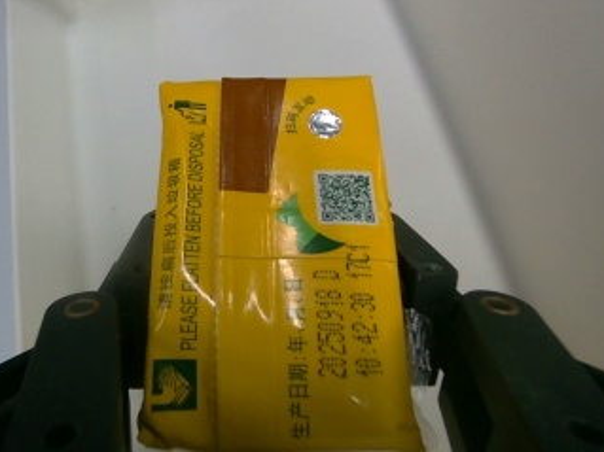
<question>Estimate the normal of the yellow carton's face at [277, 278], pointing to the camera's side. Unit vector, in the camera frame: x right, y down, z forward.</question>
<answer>[0.09, -0.31, -0.95]</answer>
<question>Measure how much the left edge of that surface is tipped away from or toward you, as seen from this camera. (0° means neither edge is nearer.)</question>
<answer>toward me by 2°</answer>
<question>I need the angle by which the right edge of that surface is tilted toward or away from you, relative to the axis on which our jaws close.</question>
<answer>toward me by 3°</answer>
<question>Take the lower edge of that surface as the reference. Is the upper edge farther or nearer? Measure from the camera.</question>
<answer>farther</answer>
